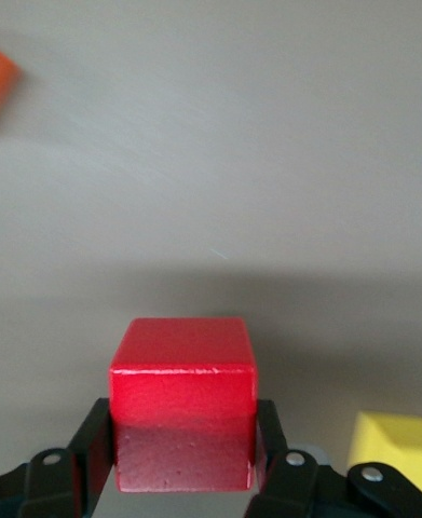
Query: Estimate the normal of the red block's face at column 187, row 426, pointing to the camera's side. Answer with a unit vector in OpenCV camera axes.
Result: (0.02, 0.12, -0.99)
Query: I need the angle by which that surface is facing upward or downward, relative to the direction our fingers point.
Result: 3° down
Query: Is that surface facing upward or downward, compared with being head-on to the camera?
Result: down
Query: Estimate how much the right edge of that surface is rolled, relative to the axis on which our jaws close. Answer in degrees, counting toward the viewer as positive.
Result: -1
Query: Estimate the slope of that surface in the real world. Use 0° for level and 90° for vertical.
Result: 1°
